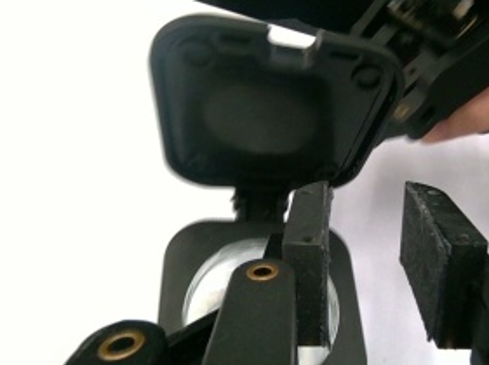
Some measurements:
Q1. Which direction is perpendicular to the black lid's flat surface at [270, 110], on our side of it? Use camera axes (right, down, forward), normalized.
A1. (0.01, 0.83, -0.56)

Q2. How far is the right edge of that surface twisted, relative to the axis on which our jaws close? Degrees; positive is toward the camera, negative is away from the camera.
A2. -8

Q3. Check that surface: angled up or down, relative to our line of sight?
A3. down

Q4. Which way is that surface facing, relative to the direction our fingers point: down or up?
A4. down

